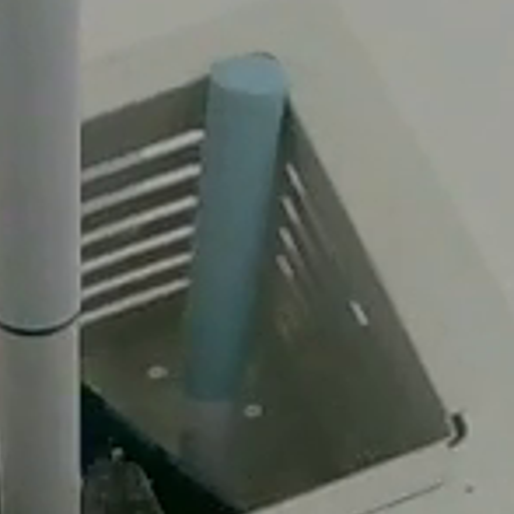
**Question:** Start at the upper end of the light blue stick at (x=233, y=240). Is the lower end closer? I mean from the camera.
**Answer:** Nope.

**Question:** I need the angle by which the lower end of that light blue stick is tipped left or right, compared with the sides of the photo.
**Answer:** 7° left.

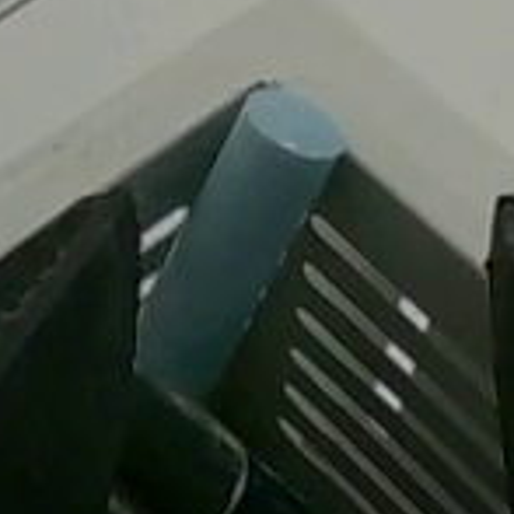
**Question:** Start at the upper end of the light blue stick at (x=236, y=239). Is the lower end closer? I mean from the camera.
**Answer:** Nope.

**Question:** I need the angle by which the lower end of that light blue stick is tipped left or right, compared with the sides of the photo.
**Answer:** 27° left.

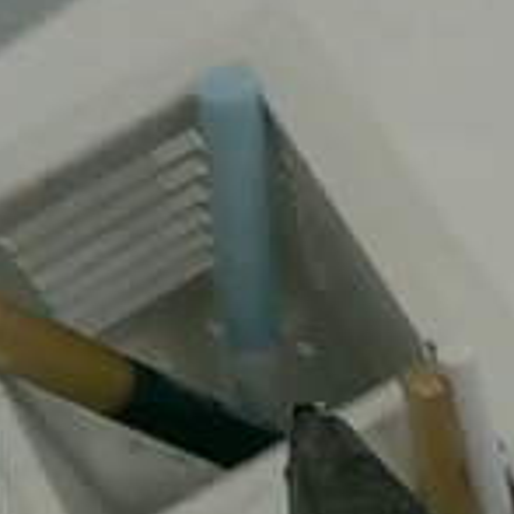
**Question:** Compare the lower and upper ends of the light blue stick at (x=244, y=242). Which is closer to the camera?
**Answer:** Upper.

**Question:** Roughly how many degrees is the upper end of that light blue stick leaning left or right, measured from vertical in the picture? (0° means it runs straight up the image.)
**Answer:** 4° left.

